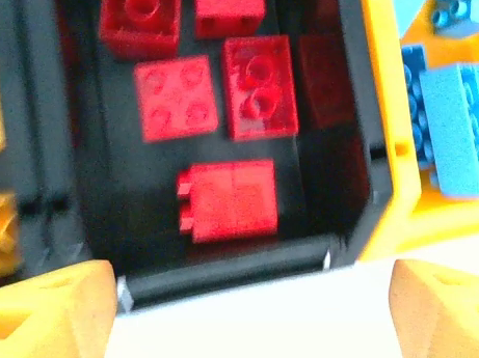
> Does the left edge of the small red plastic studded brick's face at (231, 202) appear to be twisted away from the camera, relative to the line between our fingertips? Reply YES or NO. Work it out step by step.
Normal (right, down, forward): (0.16, 0.06, -0.99)
Line between the fingertips: (1.00, -0.01, -0.02)
Result: NO
